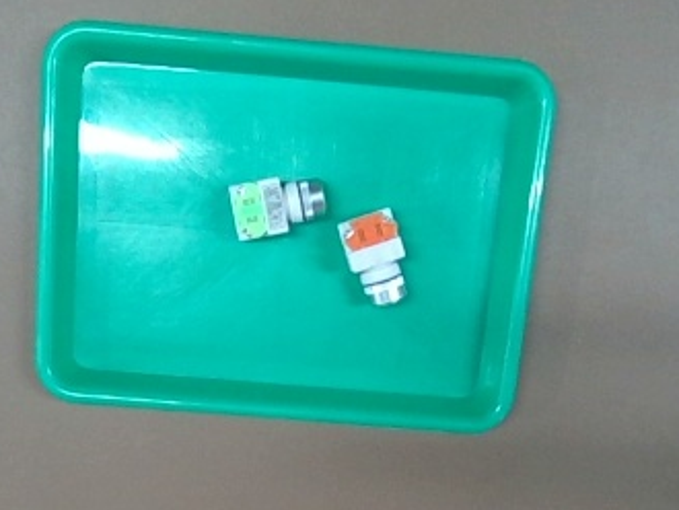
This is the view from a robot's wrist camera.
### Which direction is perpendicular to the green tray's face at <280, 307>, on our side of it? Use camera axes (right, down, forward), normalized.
(0.09, 0.06, -0.99)

